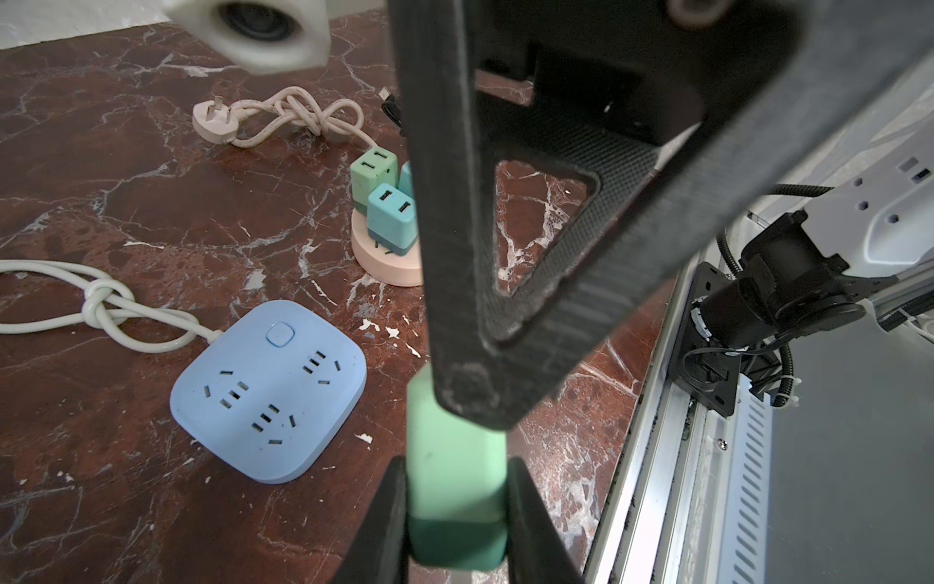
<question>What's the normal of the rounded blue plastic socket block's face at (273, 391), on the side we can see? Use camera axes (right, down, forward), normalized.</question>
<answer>[0.25, -0.52, -0.82]</answer>
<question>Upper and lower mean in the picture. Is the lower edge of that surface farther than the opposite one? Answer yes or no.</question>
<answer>No.</answer>
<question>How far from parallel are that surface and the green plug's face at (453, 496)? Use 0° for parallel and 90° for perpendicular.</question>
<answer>32 degrees.</answer>
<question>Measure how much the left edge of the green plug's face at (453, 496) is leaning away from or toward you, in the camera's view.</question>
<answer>5 degrees away.</answer>
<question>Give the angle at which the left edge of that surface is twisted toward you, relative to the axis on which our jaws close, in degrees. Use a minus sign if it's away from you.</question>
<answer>-4</answer>
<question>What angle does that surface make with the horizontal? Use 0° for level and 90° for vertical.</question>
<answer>32 degrees.</answer>
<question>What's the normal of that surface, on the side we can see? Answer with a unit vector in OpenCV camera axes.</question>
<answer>[-0.04, -0.10, -0.99]</answer>
